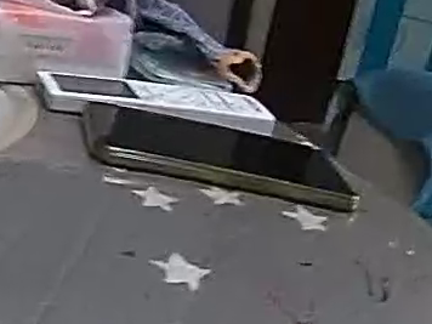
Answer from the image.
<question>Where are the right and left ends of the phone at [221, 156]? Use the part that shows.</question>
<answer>[360, 188] and [79, 129]</answer>
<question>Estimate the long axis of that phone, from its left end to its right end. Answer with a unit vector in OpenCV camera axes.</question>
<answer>(0.94, 0.17, 0.29)</answer>
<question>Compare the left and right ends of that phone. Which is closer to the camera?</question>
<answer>left</answer>
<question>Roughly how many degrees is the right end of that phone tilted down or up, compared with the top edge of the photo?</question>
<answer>down by 12°</answer>
